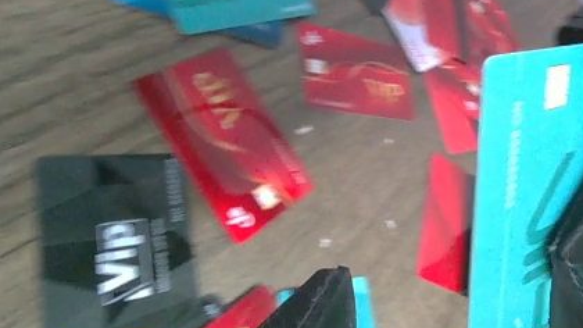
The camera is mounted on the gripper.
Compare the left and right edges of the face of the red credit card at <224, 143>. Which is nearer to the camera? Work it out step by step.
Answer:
Normal (right, down, forward): x=0.53, y=-0.28, z=-0.80
Result: The left edge
